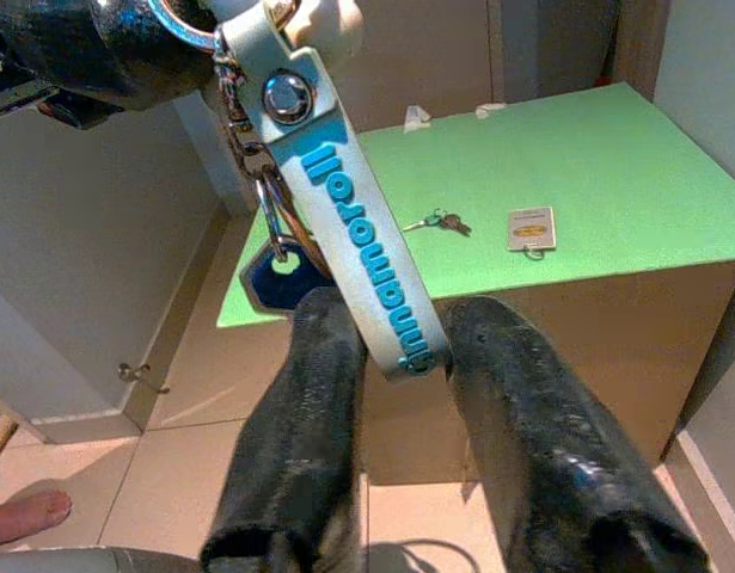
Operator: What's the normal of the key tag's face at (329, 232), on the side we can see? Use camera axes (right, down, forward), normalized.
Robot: x=0.14, y=0.14, z=-0.98
